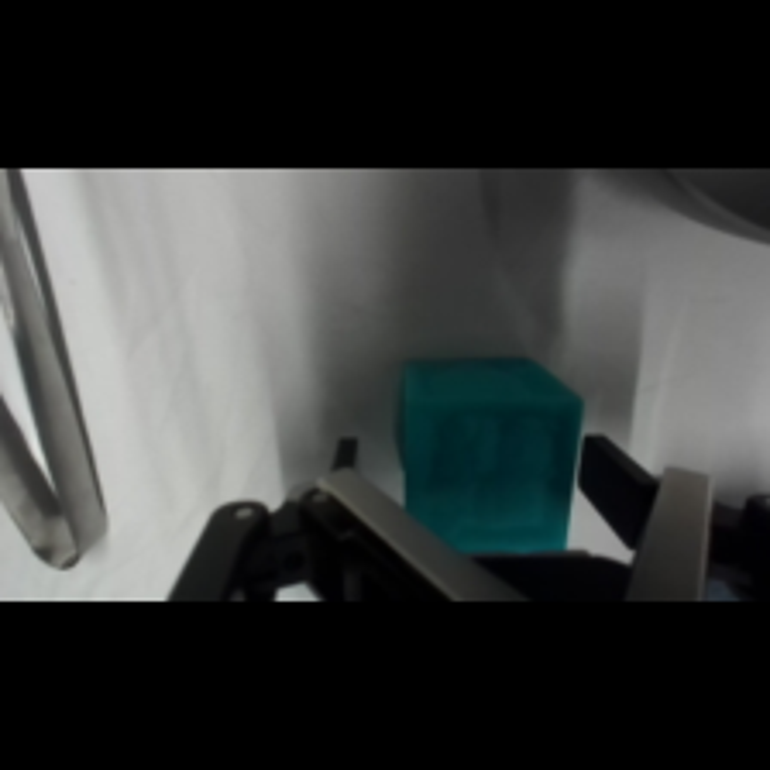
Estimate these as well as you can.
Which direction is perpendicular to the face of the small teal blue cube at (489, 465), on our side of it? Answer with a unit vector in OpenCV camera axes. x=-0.02, y=0.25, z=-0.97
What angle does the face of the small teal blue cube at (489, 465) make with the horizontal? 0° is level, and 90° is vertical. 1 degree
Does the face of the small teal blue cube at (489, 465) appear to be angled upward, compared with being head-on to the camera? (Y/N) N
